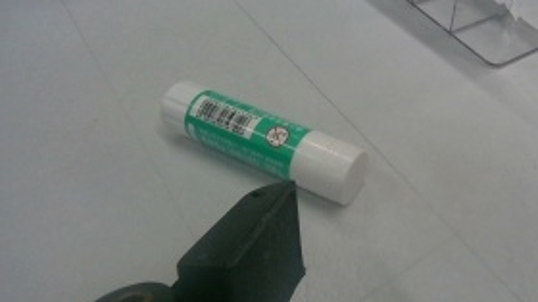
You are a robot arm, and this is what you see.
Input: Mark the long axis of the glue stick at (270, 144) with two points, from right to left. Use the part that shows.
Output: (363, 181) and (162, 101)
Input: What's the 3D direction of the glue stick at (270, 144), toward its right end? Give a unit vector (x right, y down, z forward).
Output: x=0.81, y=0.33, z=-0.48
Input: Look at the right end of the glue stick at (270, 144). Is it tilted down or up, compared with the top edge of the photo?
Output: down
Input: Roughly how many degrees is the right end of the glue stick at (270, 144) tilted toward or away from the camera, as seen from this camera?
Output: 31 degrees toward
